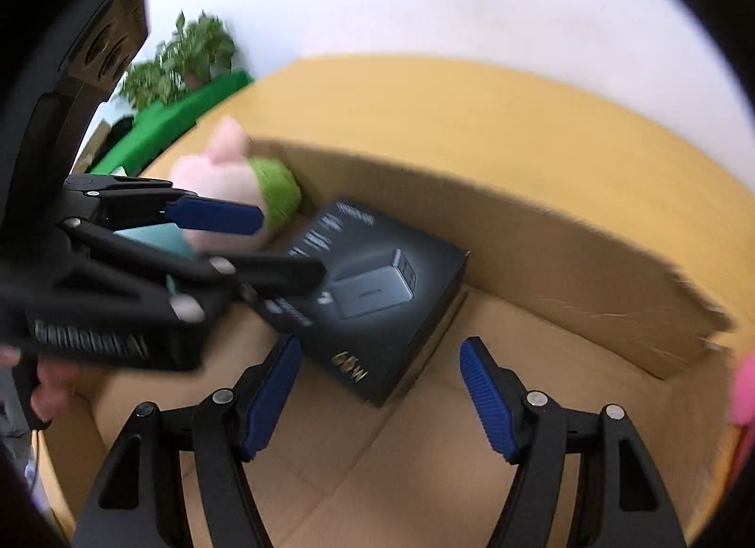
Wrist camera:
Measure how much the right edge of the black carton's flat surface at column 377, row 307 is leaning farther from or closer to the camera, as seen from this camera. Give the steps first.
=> Normal (right, down, forward): (-0.12, -0.52, -0.85)
Result: 8° closer
